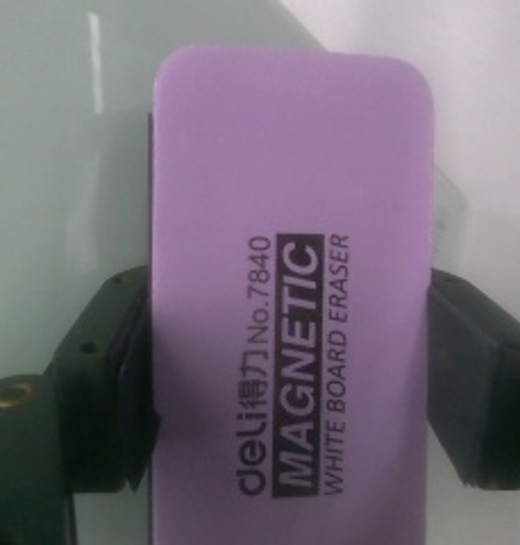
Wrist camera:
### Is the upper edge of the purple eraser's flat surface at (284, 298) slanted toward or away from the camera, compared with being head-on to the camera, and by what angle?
0 degrees.

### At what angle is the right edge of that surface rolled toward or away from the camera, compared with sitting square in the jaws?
Away from the camera by 4 degrees.

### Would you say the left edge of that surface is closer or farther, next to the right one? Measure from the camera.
Closer.

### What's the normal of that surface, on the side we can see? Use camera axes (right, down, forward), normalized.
[0.13, -0.04, -0.99]

